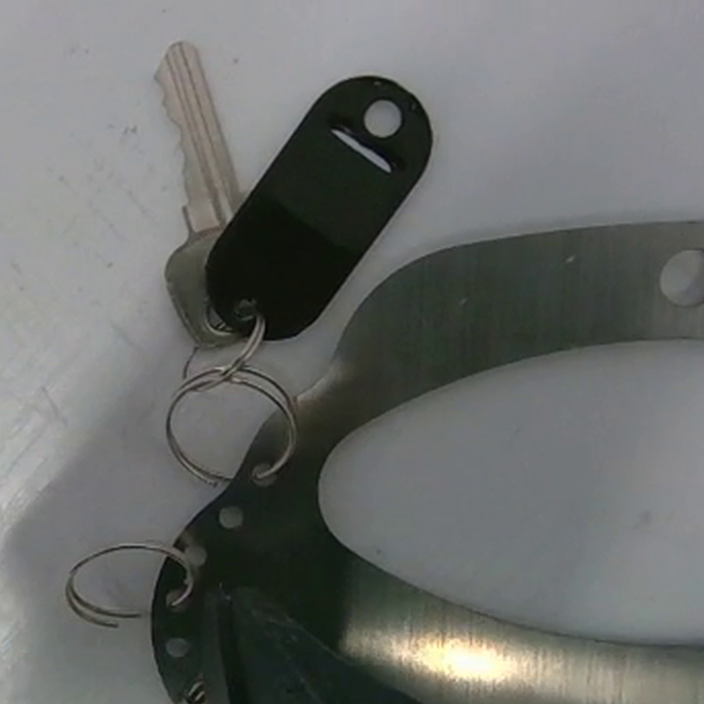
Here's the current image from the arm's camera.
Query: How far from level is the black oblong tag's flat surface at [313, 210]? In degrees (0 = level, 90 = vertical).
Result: 2°
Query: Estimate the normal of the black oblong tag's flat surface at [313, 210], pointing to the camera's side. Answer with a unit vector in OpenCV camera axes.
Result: (0.14, -0.05, -0.99)
